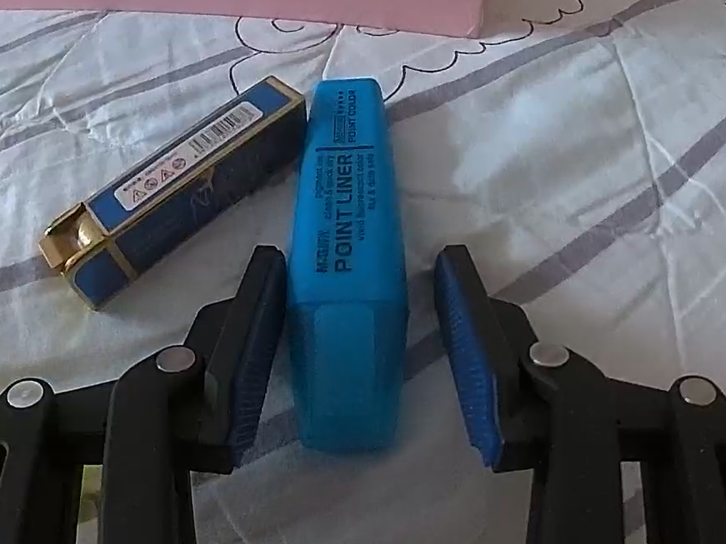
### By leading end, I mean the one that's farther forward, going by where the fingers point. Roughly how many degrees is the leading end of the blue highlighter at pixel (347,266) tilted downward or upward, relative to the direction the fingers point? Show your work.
Ends: upper (347,77); lower (348,453)
Axis, lower to upper (right, down, forward): (-0.02, -0.85, 0.52)
Fingers: (-0.01, -0.50, 0.86)
Result: 28 degrees up

